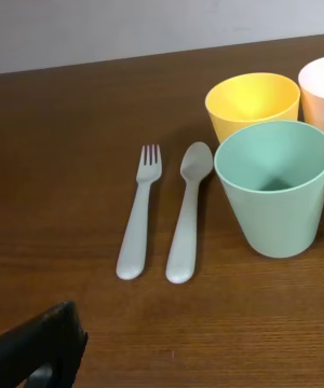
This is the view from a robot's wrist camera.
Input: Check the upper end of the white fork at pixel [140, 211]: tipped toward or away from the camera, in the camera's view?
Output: Away.
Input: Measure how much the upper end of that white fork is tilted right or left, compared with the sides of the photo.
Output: 12 degrees right.
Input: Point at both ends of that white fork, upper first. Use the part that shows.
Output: [154, 145] and [125, 279]
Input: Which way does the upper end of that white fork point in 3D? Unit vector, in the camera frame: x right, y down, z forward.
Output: (0.11, -0.69, 0.71)
